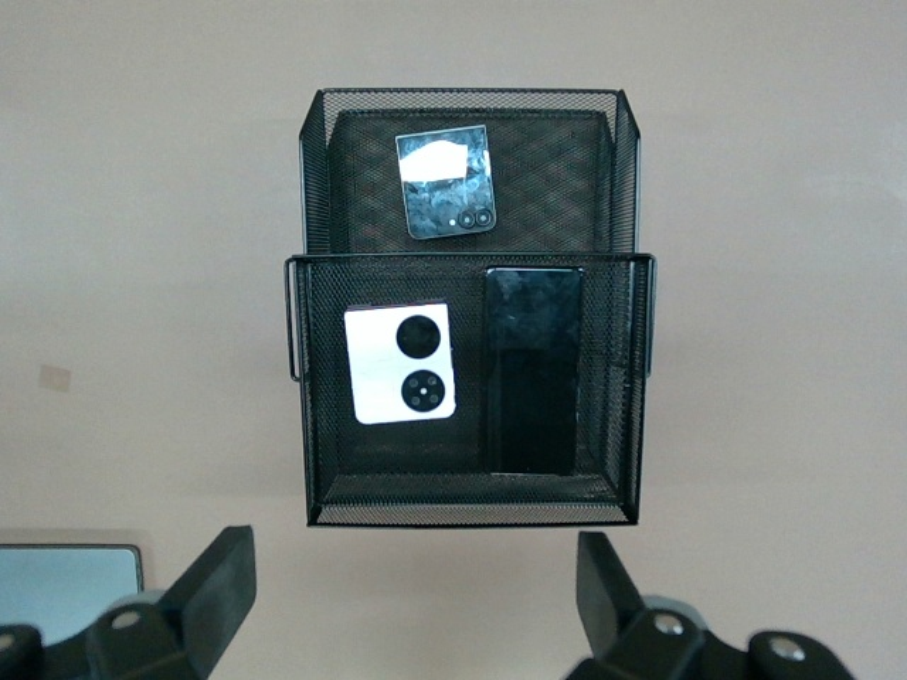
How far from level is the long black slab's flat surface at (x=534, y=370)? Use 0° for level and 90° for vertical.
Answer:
1°
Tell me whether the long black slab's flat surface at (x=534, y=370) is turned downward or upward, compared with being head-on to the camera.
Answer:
down
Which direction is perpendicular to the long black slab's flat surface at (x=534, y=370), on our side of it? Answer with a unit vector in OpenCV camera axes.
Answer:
x=0.00, y=0.16, z=-0.99
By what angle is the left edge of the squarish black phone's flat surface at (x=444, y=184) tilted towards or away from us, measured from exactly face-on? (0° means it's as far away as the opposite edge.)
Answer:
away by 1°
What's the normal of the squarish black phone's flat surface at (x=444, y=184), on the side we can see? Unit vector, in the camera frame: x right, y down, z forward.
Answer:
x=0.00, y=0.18, z=-0.98
